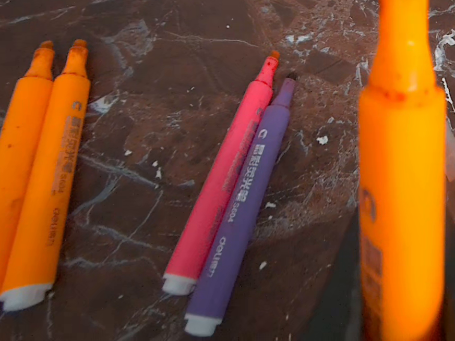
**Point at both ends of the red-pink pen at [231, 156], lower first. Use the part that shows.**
[172, 294] and [276, 51]

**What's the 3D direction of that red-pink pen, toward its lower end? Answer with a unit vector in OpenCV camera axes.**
[-0.34, 0.92, -0.22]

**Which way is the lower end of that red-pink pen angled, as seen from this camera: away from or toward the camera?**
Toward the camera

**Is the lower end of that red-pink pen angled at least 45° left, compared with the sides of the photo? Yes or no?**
No

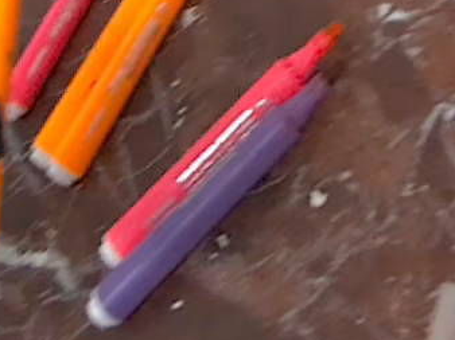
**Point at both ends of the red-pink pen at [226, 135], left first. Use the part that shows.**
[100, 257] and [341, 24]

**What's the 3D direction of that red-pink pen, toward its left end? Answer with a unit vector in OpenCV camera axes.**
[-0.74, 0.63, 0.21]

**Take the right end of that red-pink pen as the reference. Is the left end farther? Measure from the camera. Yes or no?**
Yes

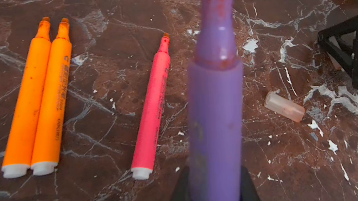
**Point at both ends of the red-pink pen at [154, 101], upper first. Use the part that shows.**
[166, 33] and [140, 179]

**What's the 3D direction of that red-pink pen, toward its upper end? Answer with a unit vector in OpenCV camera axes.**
[0.10, -0.93, 0.37]

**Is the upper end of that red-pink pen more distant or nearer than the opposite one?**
More distant

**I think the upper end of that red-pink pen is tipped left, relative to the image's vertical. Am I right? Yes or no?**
No

